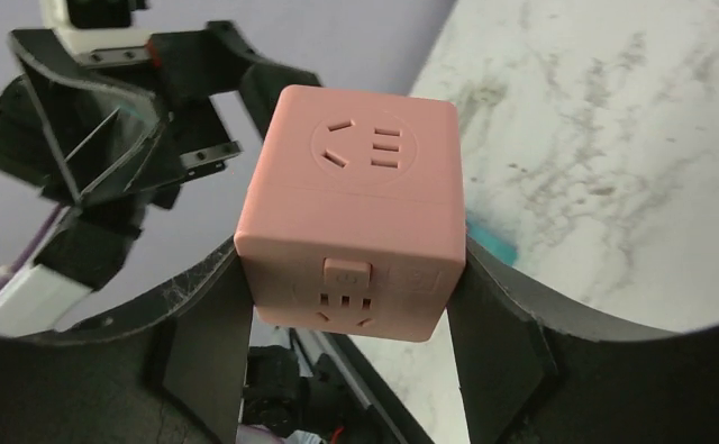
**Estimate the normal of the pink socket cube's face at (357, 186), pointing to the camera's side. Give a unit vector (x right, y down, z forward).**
(0.04, -0.53, -0.85)

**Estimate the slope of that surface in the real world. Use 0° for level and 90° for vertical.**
56 deg

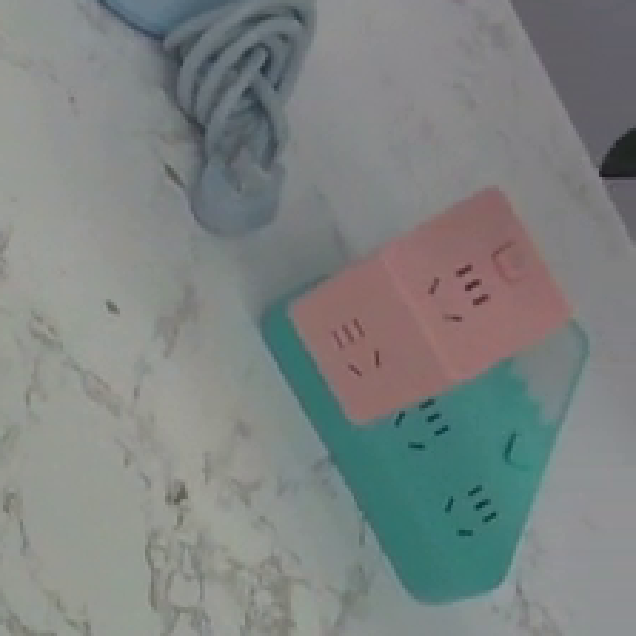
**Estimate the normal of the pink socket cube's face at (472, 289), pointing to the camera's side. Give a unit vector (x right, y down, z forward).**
(0.54, -0.32, -0.78)

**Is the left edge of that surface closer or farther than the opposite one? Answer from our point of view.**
closer

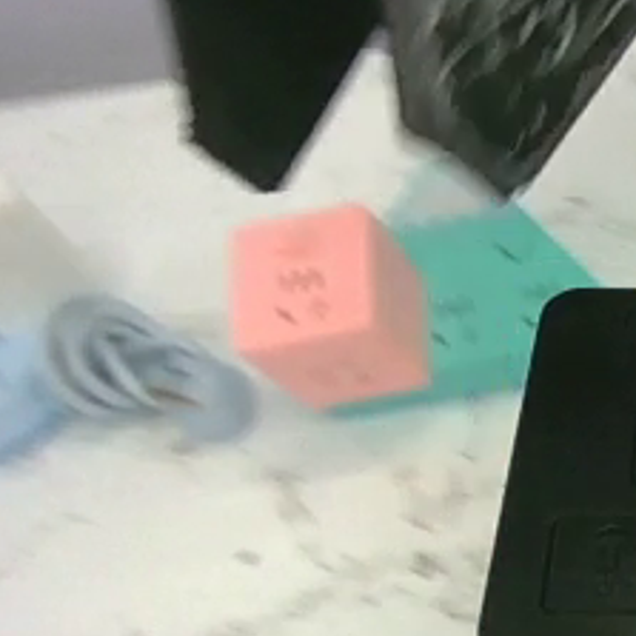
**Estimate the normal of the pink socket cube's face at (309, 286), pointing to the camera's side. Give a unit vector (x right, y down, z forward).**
(-0.43, -0.44, -0.79)

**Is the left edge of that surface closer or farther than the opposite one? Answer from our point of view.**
farther

